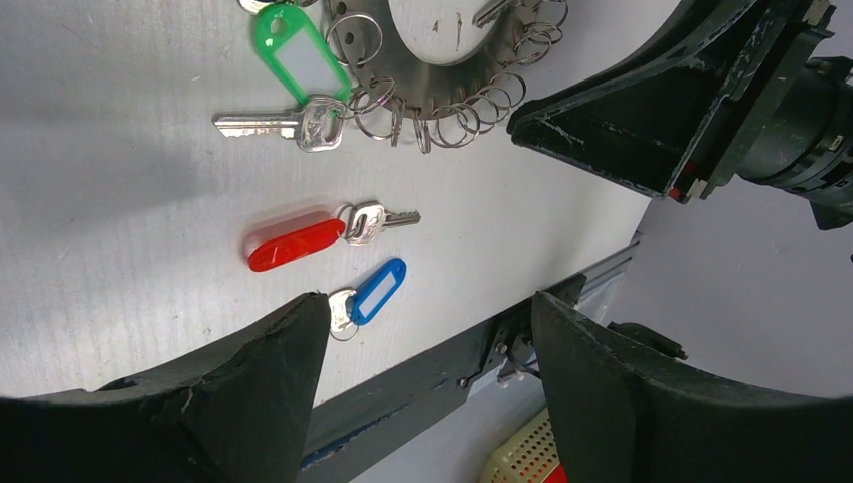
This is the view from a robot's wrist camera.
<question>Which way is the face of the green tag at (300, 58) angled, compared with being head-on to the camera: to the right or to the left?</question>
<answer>To the right</answer>
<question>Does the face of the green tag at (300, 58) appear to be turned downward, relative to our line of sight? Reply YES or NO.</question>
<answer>YES</answer>
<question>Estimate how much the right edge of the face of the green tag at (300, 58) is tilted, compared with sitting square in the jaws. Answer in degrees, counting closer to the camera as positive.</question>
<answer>-43</answer>
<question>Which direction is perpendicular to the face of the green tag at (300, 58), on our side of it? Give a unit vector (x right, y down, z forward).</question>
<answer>(0.67, 0.52, -0.53)</answer>
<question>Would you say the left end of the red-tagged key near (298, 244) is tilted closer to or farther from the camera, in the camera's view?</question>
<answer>Closer to the camera</answer>
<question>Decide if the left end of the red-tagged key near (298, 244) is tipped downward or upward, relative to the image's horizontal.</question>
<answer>Downward</answer>
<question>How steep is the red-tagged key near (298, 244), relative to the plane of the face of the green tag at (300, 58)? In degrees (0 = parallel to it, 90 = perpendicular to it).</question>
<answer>1°</answer>
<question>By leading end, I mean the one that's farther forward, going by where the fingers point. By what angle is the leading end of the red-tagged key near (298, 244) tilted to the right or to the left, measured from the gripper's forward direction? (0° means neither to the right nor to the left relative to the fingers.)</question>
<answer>To the right by 49°</answer>
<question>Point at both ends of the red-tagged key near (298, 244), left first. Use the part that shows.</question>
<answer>(248, 263) and (346, 227)</answer>
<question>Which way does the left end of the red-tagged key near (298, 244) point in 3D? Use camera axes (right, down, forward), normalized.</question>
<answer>(-0.75, 0.34, -0.58)</answer>
